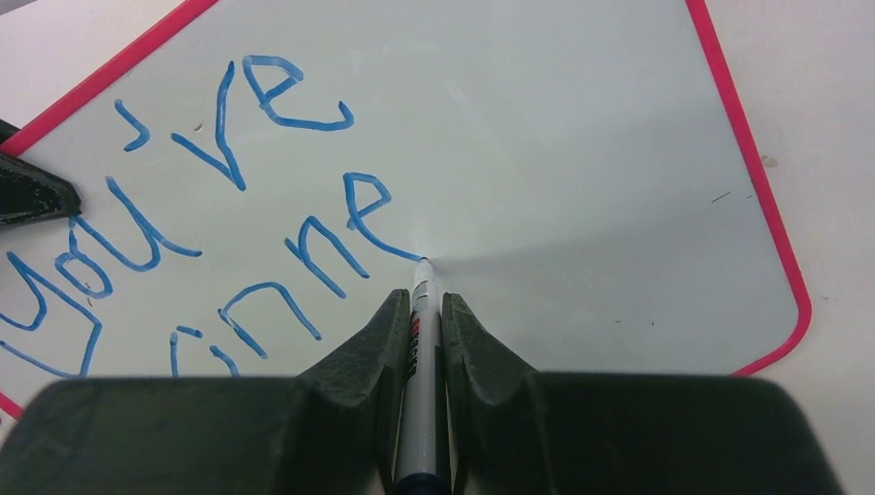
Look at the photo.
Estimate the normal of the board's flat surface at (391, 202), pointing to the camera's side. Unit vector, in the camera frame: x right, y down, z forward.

(0.09, 0.41, -0.91)

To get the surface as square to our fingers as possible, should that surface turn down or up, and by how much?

turn it 26° down

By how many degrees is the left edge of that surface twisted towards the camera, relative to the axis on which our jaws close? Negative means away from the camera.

4

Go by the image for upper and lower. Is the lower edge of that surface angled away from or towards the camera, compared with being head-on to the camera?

away from the camera

